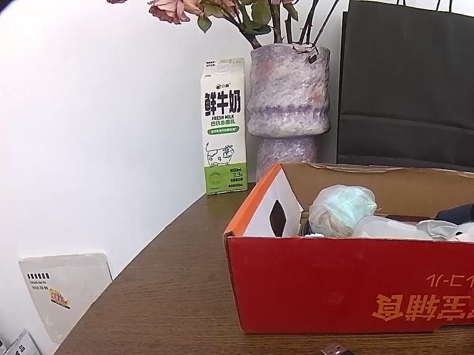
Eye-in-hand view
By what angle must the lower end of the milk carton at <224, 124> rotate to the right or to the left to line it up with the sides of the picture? turn it to the right by 1 degree
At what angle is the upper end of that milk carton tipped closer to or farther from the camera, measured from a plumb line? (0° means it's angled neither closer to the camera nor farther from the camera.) farther from the camera by 1 degree
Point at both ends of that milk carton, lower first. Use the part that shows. <225, 192> and <227, 58>
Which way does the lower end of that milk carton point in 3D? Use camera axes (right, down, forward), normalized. [0.04, 0.98, 0.19]
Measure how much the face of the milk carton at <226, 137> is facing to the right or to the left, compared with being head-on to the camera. to the left by 4 degrees
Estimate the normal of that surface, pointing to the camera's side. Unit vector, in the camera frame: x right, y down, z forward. [-0.03, 0.19, -0.98]
